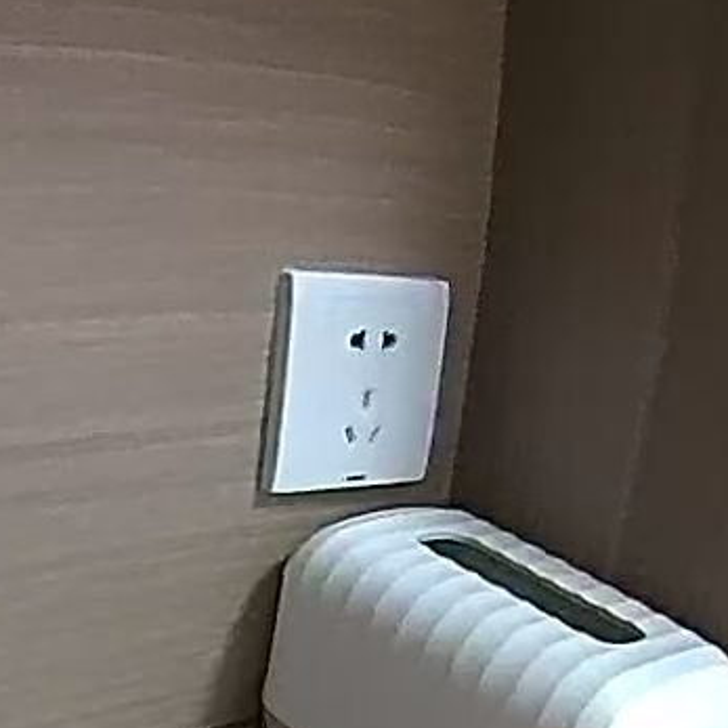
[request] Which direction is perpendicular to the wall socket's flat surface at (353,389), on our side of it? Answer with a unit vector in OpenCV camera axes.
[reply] x=0.70, y=0.22, z=-0.68
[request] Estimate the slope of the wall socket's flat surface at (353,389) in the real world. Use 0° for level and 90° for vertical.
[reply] 88°.
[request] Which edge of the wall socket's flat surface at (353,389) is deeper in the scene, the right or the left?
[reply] The right edge.
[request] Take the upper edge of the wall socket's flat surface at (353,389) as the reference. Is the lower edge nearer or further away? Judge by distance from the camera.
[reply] Further away.
